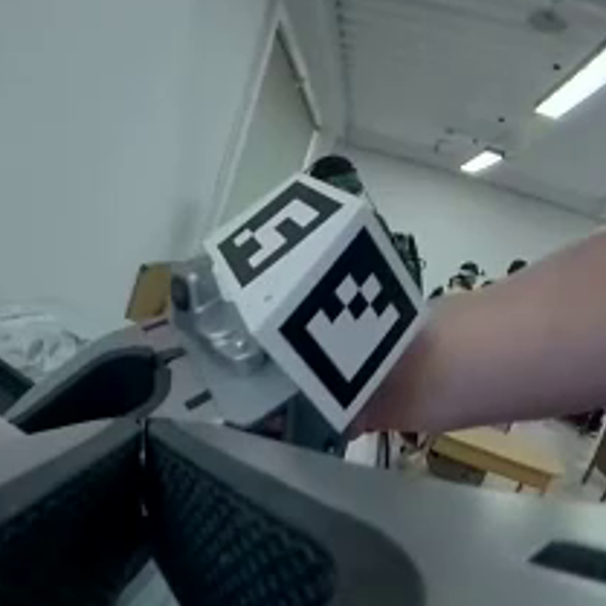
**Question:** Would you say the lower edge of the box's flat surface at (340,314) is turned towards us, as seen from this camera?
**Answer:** nope

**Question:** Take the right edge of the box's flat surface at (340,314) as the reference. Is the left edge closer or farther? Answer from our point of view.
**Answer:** closer

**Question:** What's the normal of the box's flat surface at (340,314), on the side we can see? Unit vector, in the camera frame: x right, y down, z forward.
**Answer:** x=0.60, y=0.20, z=-0.78

